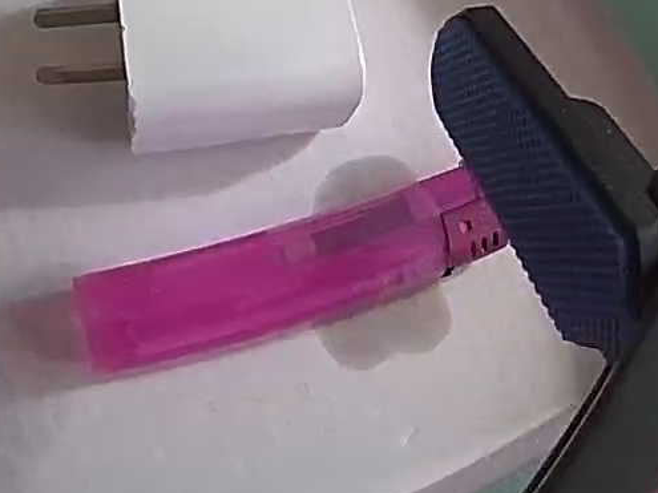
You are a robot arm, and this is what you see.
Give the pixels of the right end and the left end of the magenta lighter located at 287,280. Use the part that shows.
493,203 and 73,332
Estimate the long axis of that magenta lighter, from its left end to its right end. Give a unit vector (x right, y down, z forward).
(0.93, -0.29, 0.23)
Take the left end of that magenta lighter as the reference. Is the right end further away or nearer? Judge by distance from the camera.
Further away.
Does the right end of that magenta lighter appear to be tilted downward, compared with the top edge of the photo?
No.
